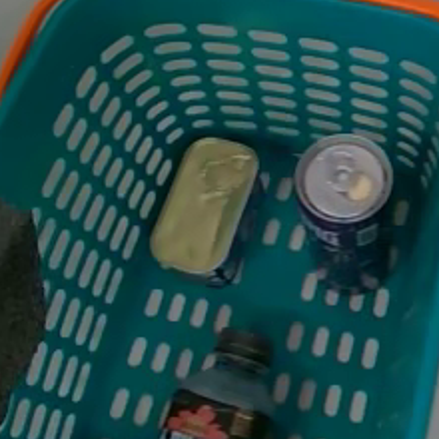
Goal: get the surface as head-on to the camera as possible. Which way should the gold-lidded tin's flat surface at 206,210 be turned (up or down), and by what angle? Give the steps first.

Normal (right, down, forward): (-0.18, -0.36, -0.92)
Result: turn it down by 22 degrees

